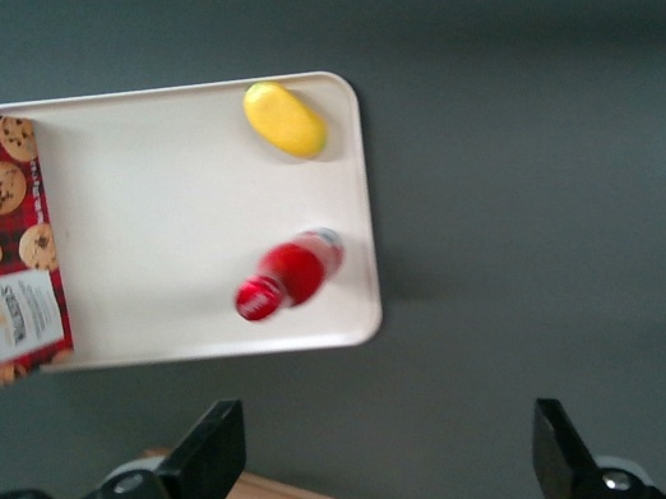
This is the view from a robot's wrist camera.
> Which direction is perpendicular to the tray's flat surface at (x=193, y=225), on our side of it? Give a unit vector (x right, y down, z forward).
x=-0.16, y=0.15, z=-0.98
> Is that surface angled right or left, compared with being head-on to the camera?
Left
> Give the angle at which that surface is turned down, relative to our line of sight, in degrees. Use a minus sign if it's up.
6
